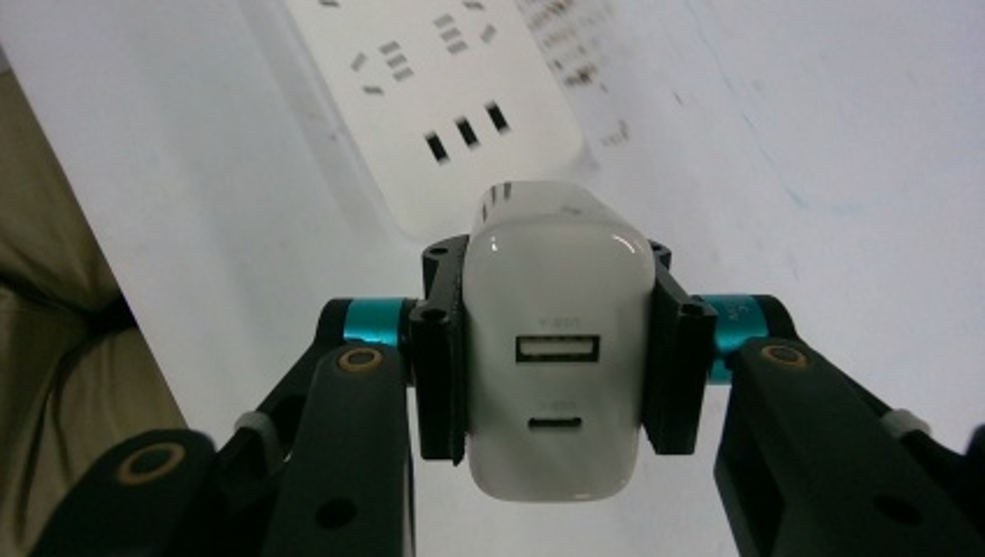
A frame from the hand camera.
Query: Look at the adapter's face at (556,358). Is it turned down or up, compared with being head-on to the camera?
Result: Down.
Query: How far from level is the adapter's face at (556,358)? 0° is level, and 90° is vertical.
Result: 17°.
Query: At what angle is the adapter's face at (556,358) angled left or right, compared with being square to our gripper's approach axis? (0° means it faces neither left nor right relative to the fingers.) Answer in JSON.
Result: {"direction": "none", "degrees": 0}
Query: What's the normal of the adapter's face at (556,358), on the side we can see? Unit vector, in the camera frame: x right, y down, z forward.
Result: (0.01, 0.27, -0.96)
